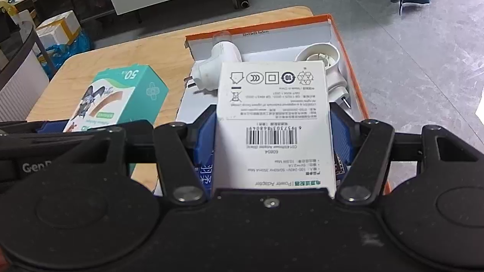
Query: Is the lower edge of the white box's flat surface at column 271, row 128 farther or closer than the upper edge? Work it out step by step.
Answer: Normal (right, down, forward): (-0.11, -0.30, -0.95)
Result: closer
